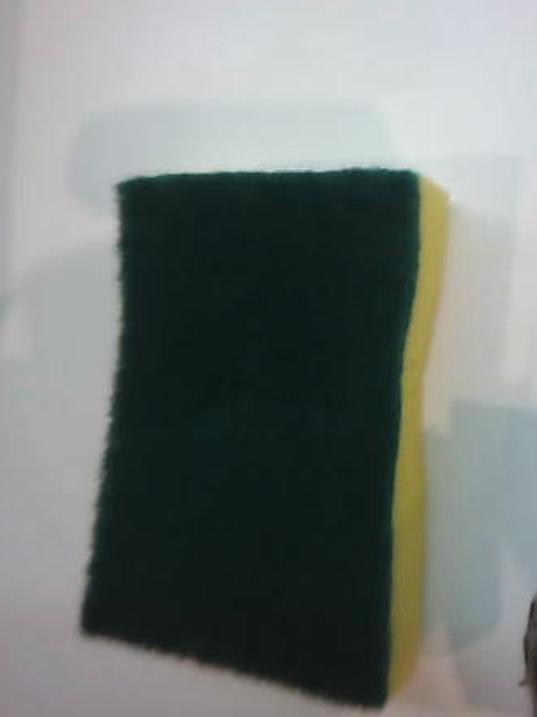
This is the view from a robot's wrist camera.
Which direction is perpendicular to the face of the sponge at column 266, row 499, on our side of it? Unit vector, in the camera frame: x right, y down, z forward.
(-0.42, -0.05, -0.91)
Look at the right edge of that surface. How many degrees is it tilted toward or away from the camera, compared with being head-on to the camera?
25° toward the camera
